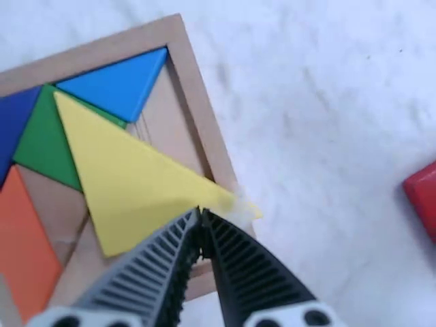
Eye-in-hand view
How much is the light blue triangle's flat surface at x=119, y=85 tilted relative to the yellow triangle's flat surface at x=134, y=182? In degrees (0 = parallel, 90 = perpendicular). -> 4°.
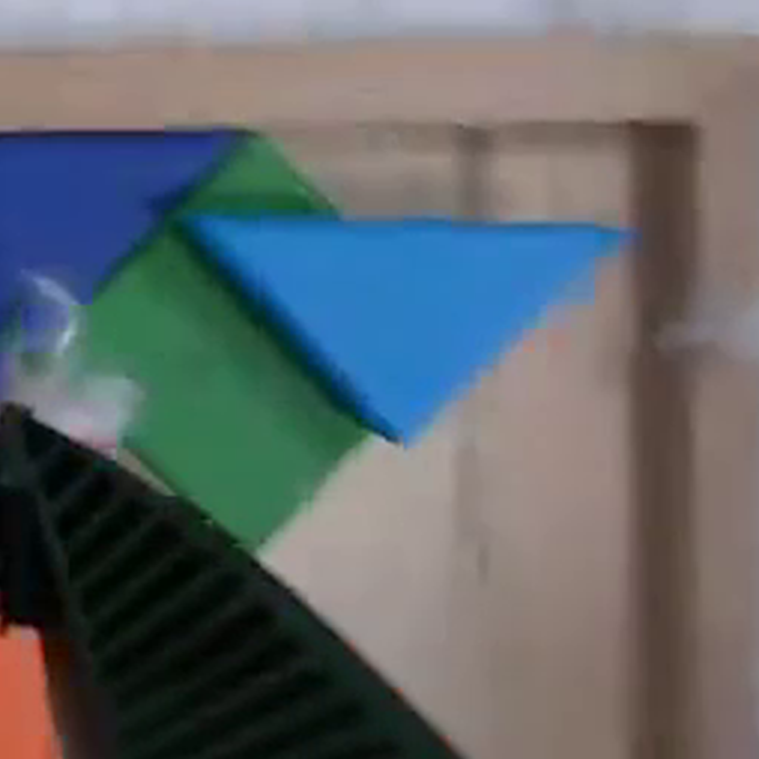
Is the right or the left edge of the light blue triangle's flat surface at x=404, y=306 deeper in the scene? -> Right.
